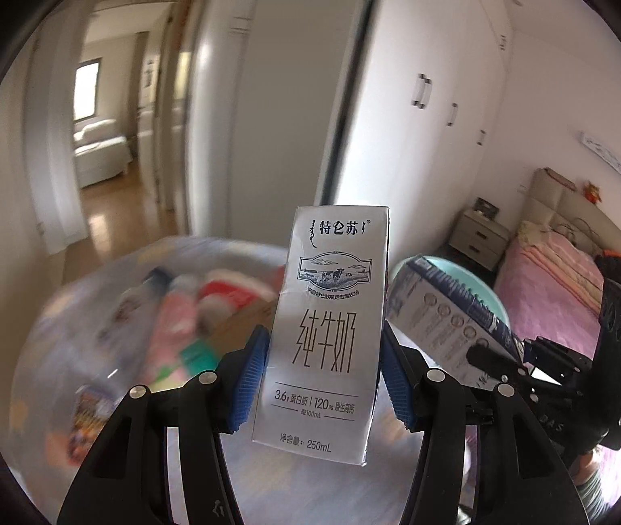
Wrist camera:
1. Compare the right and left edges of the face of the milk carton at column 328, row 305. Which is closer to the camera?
Right
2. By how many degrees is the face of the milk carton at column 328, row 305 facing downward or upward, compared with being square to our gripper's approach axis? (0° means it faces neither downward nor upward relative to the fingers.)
37 degrees up
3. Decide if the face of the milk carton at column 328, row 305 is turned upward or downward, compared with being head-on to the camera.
Up
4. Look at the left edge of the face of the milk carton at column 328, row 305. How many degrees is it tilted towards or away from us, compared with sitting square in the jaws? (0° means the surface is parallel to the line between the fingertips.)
11 degrees away
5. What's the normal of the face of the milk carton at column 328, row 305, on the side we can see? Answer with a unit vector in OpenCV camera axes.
[-0.22, -0.39, -0.90]
